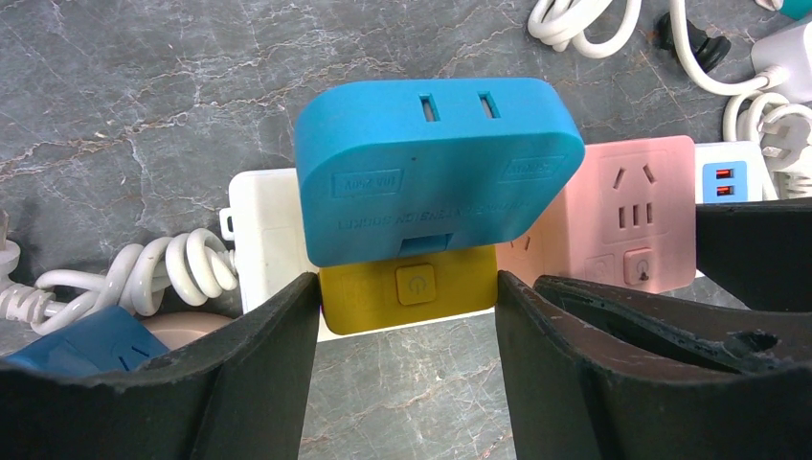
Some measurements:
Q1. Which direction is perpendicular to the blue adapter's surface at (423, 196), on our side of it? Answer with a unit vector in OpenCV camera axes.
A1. (0.19, 0.86, -0.47)

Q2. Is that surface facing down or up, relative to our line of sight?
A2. Down

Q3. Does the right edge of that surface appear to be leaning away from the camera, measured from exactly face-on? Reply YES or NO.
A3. YES

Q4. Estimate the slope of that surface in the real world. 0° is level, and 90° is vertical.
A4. 57°

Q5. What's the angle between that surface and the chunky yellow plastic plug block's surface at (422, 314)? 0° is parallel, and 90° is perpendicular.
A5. 52°

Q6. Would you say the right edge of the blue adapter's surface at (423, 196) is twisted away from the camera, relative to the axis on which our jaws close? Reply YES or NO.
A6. YES

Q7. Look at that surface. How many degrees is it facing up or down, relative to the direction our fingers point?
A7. Down by 11°

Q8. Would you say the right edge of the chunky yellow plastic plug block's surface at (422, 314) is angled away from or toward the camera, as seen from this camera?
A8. Away

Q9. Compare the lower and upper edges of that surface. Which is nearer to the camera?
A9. Upper

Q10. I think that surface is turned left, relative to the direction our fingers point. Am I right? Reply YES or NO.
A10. NO

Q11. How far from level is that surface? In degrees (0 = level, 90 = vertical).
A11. 5°

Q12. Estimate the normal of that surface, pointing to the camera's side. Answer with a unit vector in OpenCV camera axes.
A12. (0.23, 0.14, -0.96)

